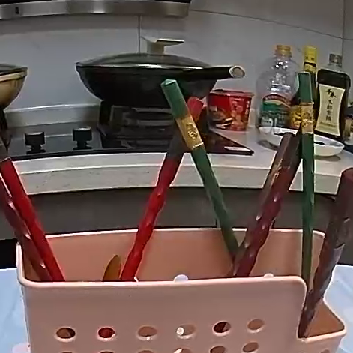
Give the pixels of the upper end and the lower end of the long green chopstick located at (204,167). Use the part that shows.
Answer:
(166,80) and (237,256)
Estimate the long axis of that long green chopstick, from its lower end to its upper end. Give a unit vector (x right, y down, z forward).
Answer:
[-0.35, -0.87, -0.34]
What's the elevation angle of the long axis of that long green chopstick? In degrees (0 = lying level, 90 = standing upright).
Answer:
65°
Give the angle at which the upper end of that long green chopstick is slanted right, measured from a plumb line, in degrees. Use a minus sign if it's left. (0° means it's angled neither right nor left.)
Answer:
-24
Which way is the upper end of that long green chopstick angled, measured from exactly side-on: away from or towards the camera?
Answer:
towards the camera
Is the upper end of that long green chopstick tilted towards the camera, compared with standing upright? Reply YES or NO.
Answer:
YES
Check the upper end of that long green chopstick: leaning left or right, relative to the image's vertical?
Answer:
left
